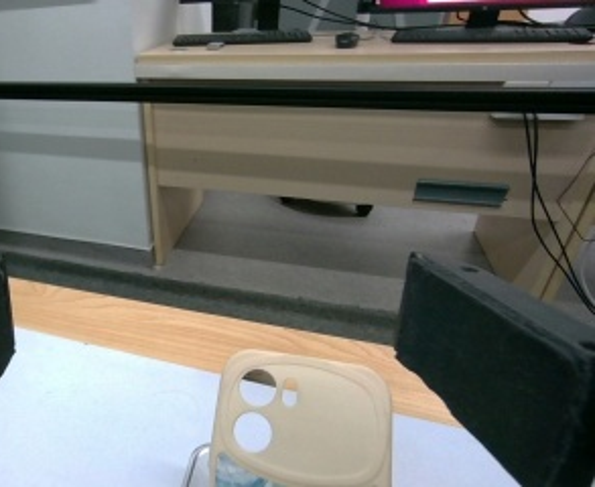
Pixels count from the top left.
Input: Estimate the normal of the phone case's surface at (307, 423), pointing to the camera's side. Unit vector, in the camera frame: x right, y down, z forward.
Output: (0.03, -0.39, -0.92)
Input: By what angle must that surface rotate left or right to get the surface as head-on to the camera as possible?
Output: Turn it 3° left
